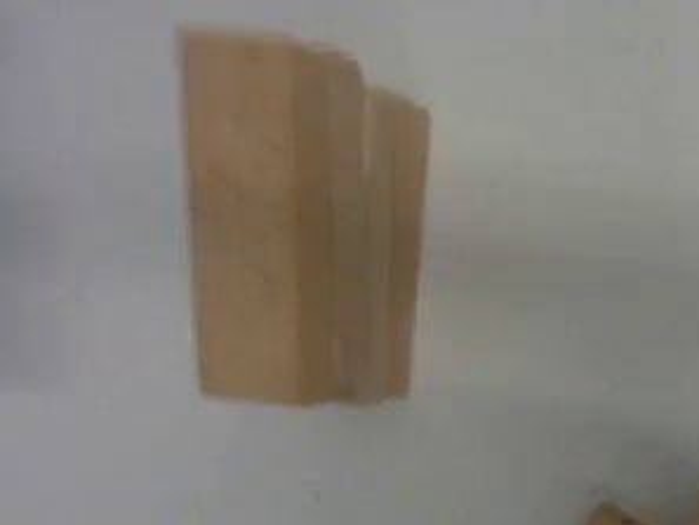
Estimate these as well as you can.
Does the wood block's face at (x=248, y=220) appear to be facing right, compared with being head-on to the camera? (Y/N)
N
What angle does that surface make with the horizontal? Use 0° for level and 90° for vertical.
0 degrees.
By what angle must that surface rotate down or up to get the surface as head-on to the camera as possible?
Turn it down by 5 degrees.
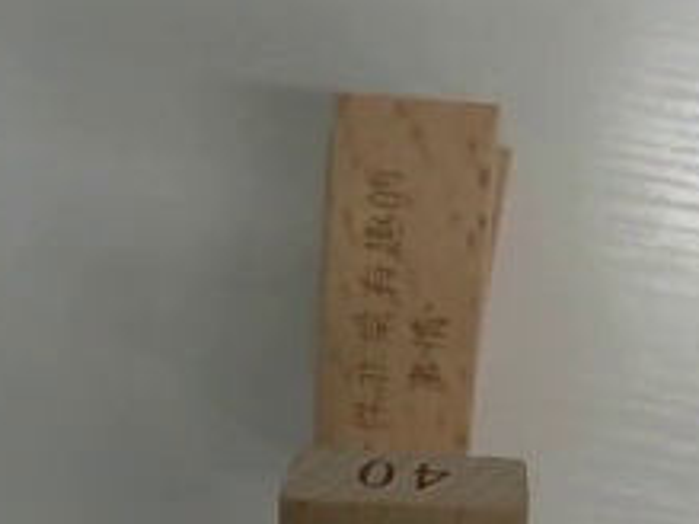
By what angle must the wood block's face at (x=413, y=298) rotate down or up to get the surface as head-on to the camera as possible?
Turn it up by 8 degrees.
